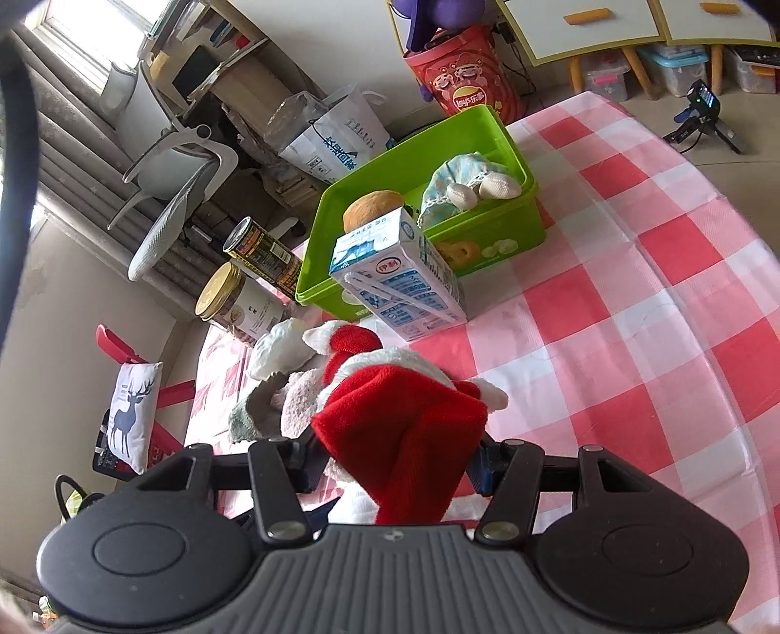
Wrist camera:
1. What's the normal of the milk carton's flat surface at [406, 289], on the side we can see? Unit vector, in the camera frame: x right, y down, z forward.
[-0.05, 0.79, -0.61]
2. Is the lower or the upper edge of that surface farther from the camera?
the lower edge
